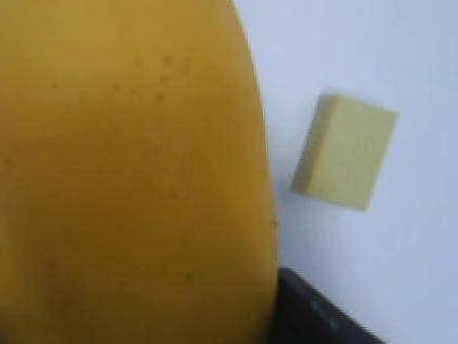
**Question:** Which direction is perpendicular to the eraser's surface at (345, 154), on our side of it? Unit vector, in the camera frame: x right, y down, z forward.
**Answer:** x=0.32, y=0.13, z=-0.94

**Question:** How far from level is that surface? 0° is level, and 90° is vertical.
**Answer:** 2 degrees

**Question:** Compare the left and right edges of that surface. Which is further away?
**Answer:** the right edge

